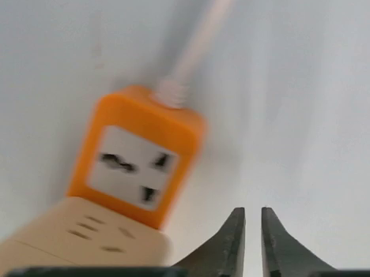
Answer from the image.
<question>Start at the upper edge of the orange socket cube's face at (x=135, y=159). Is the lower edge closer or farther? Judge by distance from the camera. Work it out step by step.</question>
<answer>Normal (right, down, forward): x=-0.17, y=0.14, z=-0.97
Result: Farther</answer>
